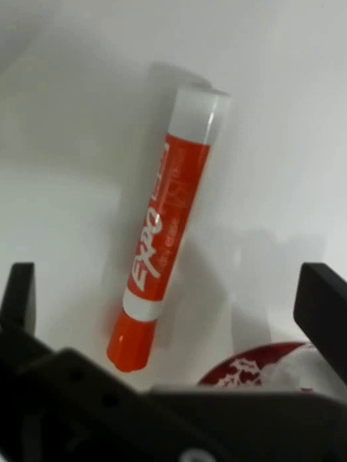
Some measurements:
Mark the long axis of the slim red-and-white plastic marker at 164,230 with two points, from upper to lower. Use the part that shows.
207,85 and 122,371

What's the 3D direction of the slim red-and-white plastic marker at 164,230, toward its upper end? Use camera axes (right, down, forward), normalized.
x=0.27, y=-0.90, z=-0.34

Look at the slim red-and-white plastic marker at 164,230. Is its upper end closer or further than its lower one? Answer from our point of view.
Closer.

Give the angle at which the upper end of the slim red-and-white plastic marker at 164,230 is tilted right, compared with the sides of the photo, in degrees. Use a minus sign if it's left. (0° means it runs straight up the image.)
17

